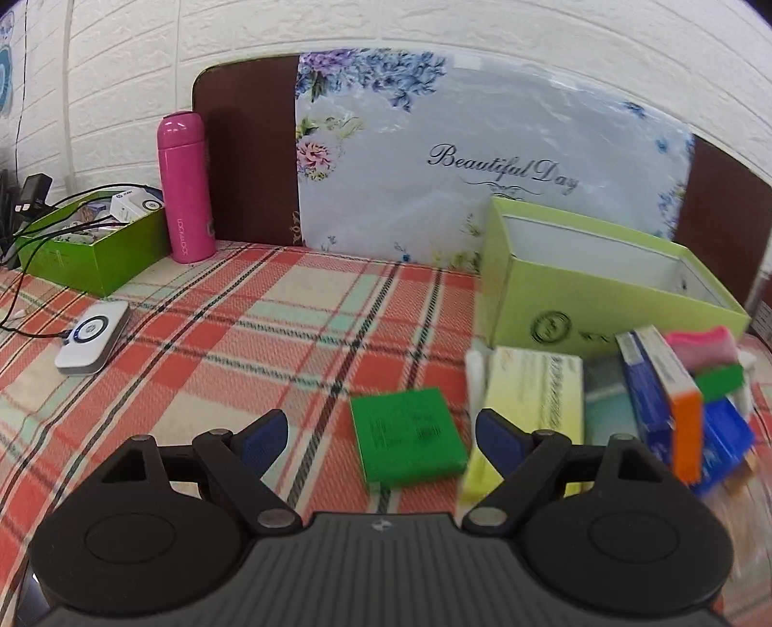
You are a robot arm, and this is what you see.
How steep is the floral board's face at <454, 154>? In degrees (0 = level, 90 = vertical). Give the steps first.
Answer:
Normal (right, down, forward): (-0.18, 0.53, -0.83)
Up: (0.07, -0.82, -0.56)
Result: 89 degrees
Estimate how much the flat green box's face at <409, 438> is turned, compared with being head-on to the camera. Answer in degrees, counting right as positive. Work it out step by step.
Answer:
Normal (right, down, forward): (0.02, -0.82, -0.58)
Result: 5
